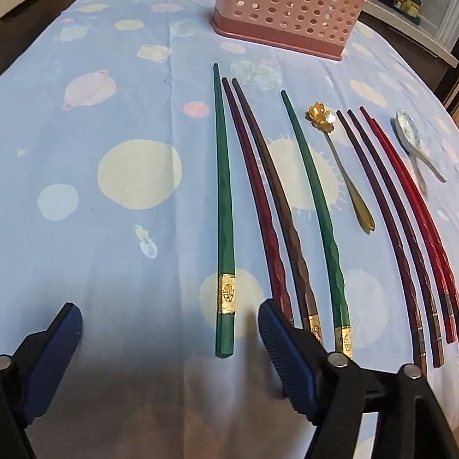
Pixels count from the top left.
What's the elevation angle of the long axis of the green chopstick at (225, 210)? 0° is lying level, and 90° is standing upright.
0 deg
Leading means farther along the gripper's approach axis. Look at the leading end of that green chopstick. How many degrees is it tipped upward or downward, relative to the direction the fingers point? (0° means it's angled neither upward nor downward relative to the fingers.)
Up by 46 deg
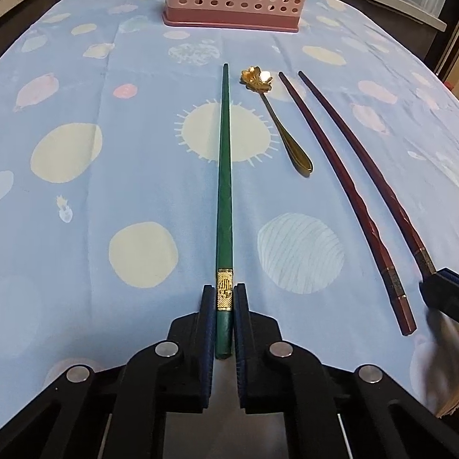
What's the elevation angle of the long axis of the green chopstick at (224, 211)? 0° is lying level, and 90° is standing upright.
1 deg
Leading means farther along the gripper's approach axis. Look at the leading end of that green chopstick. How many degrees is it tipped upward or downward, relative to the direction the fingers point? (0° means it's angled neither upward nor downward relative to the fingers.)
Up by 41 deg
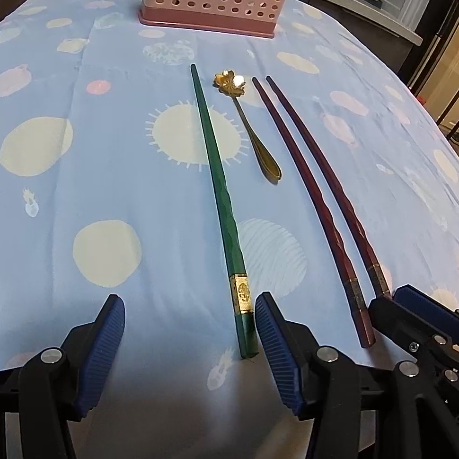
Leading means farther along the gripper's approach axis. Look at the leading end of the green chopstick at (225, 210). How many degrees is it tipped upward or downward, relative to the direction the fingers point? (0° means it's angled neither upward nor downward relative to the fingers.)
Up by 43 deg
